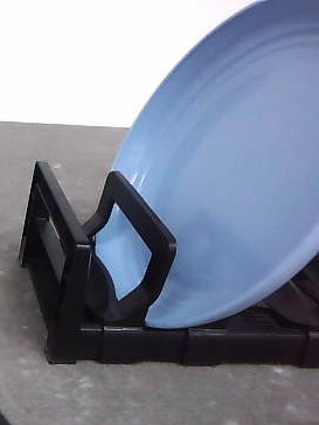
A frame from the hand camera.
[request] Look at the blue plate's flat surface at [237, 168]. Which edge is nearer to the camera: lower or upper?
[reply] The lower edge.
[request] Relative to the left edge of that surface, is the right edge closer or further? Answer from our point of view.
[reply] Closer.
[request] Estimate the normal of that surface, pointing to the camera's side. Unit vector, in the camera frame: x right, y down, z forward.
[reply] (-0.78, -0.34, -0.52)
